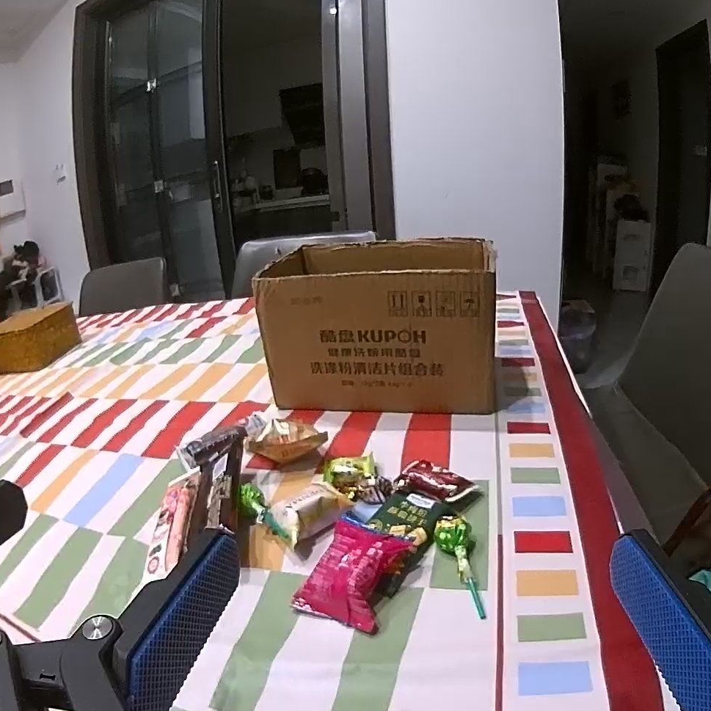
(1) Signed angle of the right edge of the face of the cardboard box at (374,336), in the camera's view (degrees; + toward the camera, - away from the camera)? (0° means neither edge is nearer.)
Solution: 13
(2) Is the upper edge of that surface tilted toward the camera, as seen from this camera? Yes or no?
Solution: yes
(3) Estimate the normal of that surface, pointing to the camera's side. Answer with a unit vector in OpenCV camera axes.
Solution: (-0.25, 0.46, -0.86)
